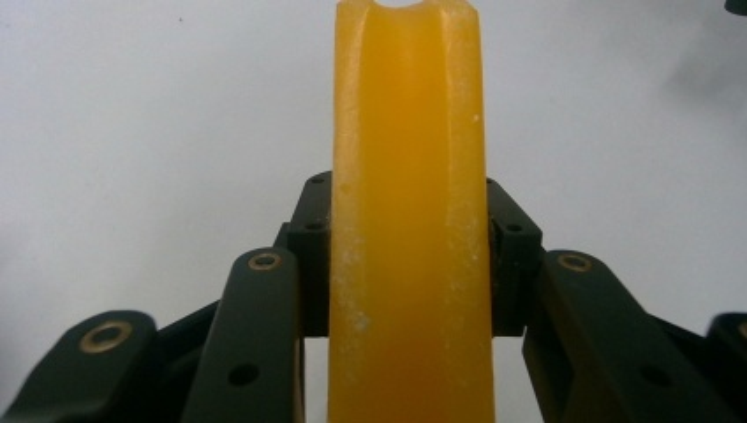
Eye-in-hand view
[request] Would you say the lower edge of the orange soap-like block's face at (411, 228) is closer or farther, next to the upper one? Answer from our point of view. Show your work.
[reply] Normal (right, down, forward): (0.01, -0.20, -0.98)
Result: closer
